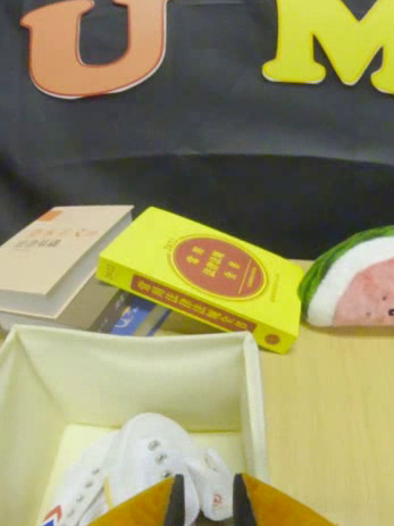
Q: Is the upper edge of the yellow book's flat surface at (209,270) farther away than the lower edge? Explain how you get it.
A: Normal (right, down, forward): [0.29, -0.74, -0.60]
Result: Yes
